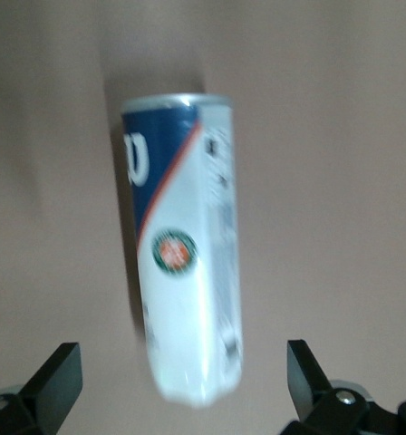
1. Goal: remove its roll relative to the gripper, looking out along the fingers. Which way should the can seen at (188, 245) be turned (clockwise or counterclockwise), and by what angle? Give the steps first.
Ends: lower (208, 405); upper (169, 94)
Axis, upper to lower (right, down, forward): (0.11, 0.97, 0.21)
Fingers: (0.00, -0.11, 0.99)
Result: turn it clockwise by 6°
